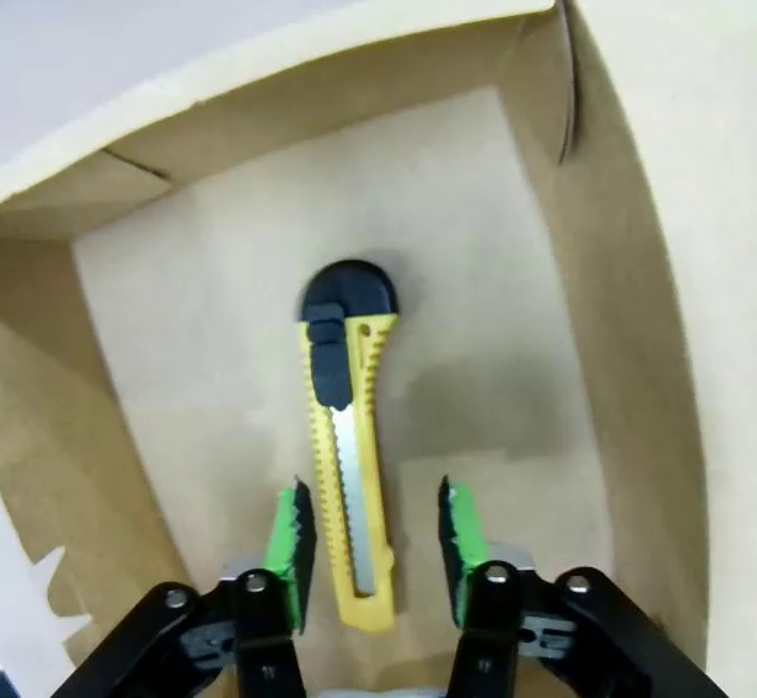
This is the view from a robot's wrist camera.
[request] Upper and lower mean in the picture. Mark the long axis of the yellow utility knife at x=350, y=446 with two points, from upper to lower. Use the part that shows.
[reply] x=336, y=261 and x=365, y=631
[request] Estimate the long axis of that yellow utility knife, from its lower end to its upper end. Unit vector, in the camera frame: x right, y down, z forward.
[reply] [-0.06, -0.99, -0.16]
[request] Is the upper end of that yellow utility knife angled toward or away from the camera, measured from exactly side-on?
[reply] Toward the camera.
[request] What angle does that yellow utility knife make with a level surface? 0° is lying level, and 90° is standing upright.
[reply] 4 deg.
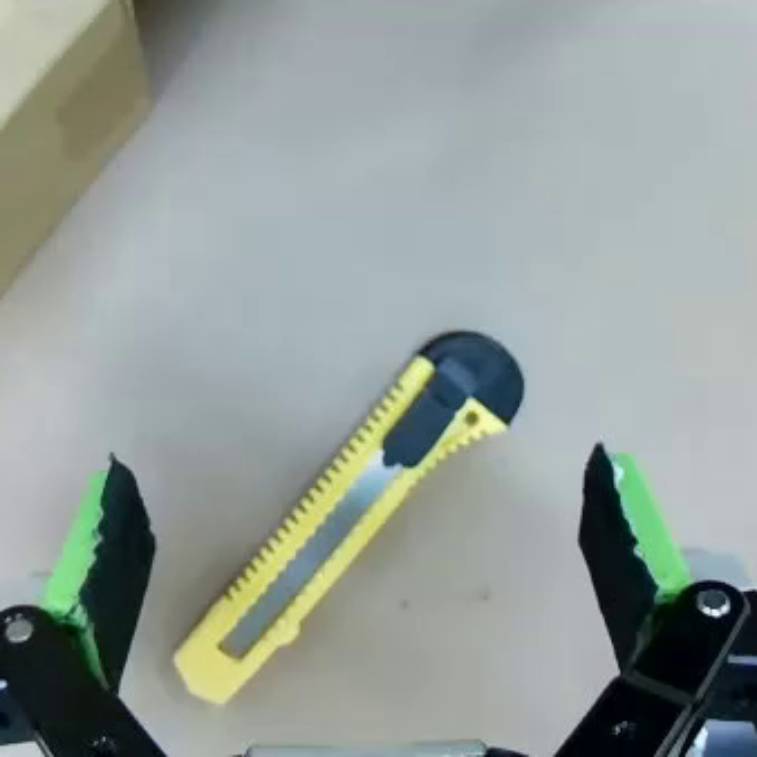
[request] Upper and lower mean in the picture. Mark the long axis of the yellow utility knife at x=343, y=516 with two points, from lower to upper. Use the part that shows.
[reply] x=187, y=687 and x=491, y=338
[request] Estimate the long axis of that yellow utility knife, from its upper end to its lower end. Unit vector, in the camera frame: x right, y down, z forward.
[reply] [-0.64, 0.76, -0.08]
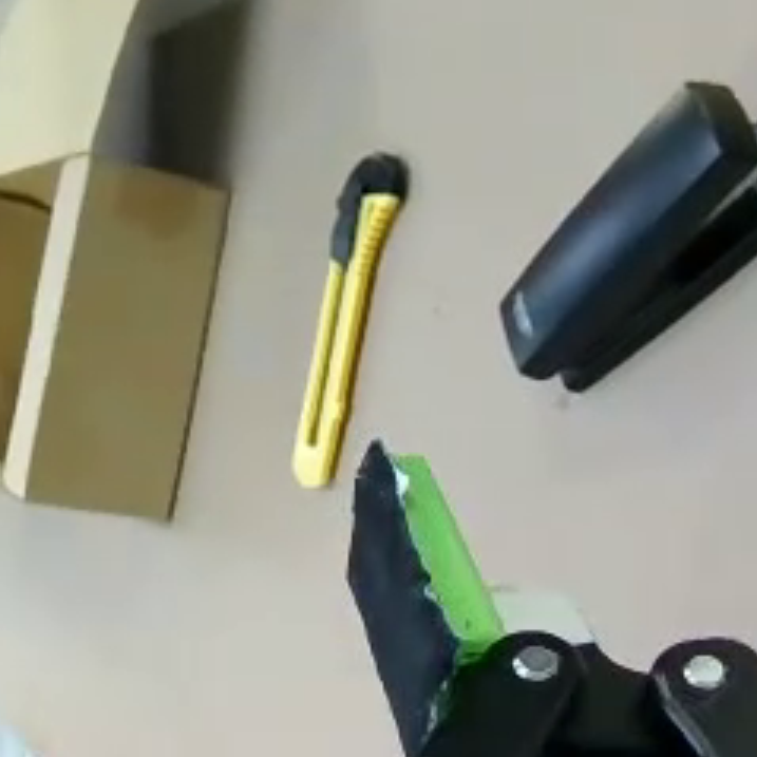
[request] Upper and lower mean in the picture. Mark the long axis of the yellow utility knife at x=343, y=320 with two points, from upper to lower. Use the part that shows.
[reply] x=372, y=152 and x=308, y=487
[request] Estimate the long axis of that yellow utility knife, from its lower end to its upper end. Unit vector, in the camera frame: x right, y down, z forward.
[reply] [0.19, -0.98, -0.07]
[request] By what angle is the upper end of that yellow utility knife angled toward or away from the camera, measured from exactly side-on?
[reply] 2 deg toward the camera.
